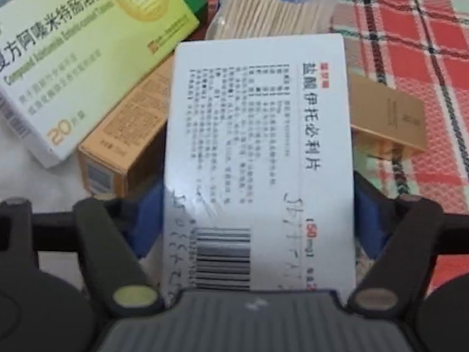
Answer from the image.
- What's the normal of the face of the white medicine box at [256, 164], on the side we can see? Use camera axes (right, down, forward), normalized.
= x=-0.24, y=-0.13, z=-0.96
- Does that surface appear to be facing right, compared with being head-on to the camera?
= no
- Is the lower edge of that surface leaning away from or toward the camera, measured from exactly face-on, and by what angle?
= 9 deg toward
